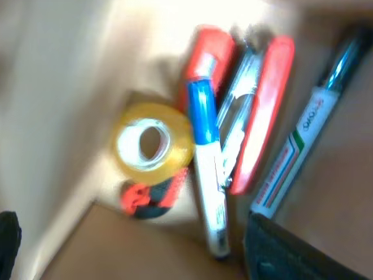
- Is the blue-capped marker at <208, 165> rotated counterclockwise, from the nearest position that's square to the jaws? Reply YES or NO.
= YES
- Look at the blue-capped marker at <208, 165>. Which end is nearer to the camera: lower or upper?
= The upper end.
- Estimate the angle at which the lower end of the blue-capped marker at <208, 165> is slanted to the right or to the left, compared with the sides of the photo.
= 6 degrees to the right.
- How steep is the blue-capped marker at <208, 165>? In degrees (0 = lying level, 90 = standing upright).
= 6 degrees.
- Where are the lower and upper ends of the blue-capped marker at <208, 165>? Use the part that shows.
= <219, 258> and <199, 79>
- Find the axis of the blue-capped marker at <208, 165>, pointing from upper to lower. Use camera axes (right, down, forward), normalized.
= (0.12, 0.92, 0.37)
